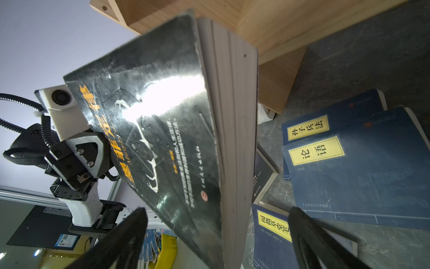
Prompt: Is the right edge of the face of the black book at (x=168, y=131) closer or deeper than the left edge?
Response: closer

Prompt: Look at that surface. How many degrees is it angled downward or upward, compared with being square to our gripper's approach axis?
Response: 1 degree downward

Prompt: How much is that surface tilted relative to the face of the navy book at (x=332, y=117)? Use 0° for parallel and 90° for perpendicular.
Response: 44 degrees

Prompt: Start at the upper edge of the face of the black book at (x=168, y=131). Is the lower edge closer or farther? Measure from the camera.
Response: farther

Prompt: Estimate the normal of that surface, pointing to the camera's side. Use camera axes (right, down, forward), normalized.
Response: [-0.59, 0.40, -0.70]

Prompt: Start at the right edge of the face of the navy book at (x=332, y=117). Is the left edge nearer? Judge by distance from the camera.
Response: no

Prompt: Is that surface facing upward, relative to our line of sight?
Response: yes

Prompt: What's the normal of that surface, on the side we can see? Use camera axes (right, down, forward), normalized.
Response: [-0.90, -0.20, -0.38]

